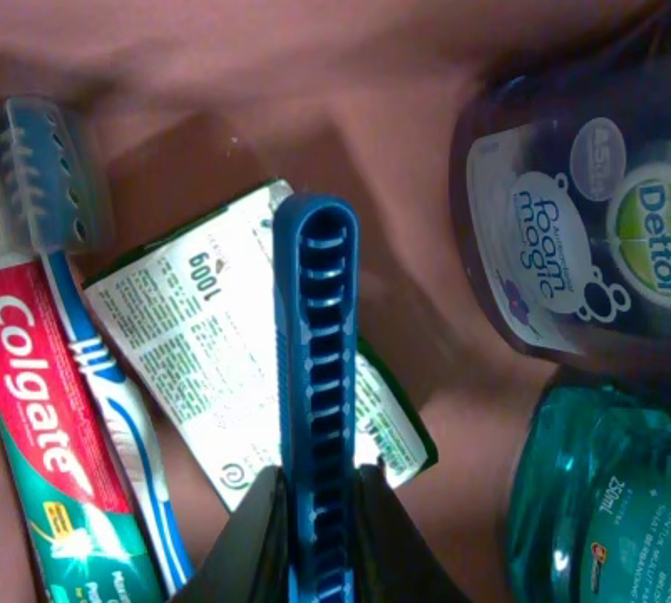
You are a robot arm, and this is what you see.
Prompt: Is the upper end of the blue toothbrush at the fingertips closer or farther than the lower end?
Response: closer

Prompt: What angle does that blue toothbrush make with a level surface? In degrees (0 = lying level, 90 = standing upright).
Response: 7°

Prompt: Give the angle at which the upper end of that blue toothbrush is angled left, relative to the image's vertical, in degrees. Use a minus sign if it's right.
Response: 0

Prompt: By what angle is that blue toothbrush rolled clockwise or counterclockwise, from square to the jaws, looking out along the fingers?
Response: 0°

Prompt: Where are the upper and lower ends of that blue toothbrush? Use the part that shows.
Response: (320, 195) and (317, 602)

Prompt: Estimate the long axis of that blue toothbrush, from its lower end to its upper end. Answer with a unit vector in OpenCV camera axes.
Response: (0.01, -0.98, -0.21)

